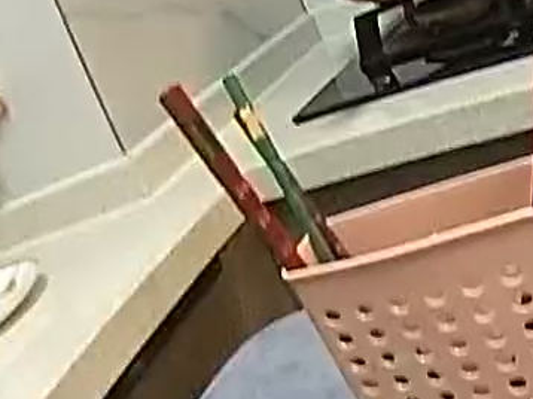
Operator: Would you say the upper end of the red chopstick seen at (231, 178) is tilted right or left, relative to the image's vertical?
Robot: left
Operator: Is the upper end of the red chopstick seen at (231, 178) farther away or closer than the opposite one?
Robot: closer
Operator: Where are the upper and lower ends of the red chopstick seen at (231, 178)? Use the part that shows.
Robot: (165, 88) and (298, 266)
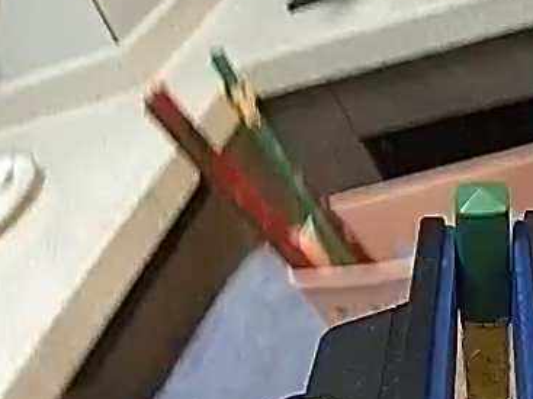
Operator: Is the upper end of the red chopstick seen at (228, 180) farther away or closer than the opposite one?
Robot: closer
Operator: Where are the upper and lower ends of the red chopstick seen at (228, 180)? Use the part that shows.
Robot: (146, 90) and (312, 268)
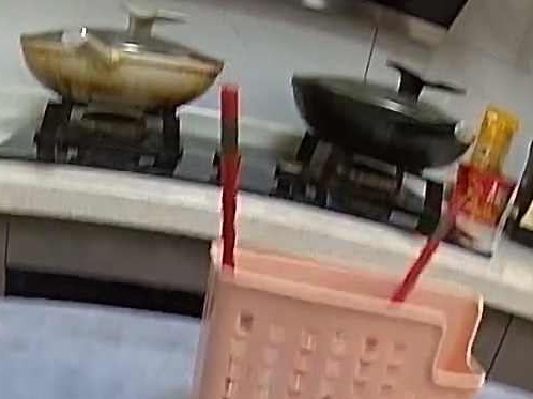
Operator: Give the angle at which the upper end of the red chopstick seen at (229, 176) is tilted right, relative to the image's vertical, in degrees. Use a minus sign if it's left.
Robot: 1
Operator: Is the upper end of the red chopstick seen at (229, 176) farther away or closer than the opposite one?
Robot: closer
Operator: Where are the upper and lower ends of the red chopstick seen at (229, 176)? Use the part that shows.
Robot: (230, 84) and (228, 267)
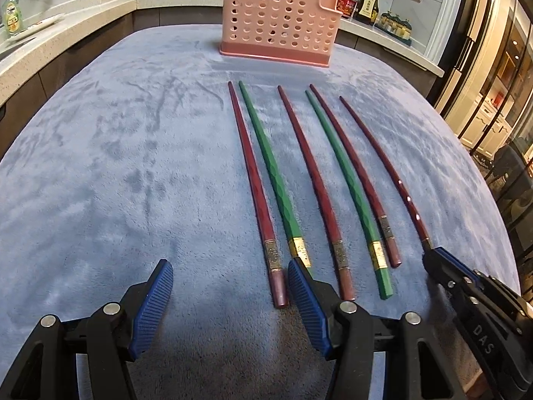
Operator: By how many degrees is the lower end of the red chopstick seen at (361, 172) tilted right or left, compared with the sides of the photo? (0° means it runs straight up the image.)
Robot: 26° right
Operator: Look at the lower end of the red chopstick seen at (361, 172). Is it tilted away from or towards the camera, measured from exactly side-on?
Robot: towards
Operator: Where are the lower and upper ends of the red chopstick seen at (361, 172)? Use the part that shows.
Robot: (397, 266) and (310, 84)
